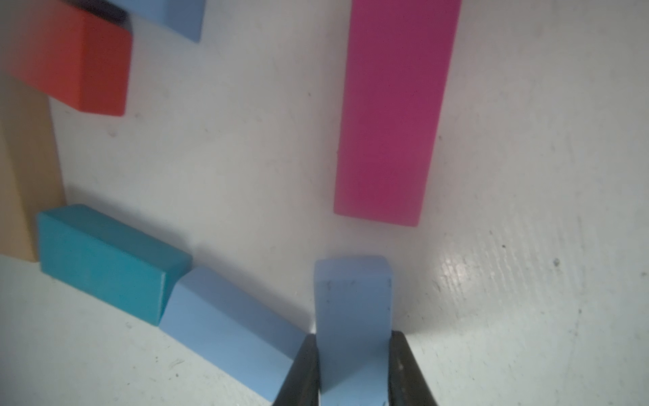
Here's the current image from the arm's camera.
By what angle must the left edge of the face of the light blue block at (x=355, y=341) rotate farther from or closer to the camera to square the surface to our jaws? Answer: Turn it 2° farther from the camera.
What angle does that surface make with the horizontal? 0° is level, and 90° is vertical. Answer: 10°.
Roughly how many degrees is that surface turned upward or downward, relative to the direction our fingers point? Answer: 15° upward.
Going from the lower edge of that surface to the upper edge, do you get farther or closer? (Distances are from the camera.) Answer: Closer.
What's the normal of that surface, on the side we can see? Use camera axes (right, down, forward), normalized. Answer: (0.02, 0.18, -0.98)
